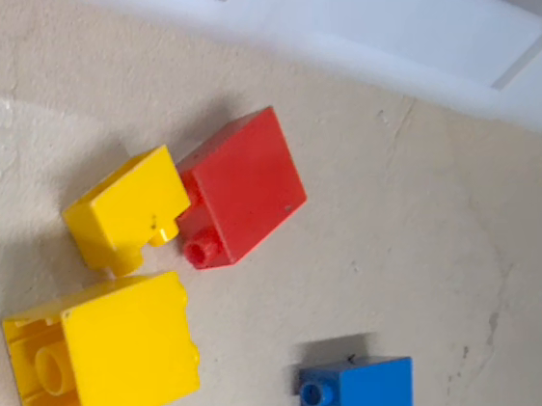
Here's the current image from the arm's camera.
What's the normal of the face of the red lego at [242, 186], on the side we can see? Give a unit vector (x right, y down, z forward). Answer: x=0.75, y=-0.14, z=-0.64
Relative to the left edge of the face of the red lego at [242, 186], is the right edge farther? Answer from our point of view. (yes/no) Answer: yes
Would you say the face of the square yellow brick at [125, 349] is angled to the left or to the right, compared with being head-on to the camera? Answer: right
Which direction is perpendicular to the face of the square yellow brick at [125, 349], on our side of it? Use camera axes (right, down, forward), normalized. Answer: x=0.76, y=-0.13, z=-0.64
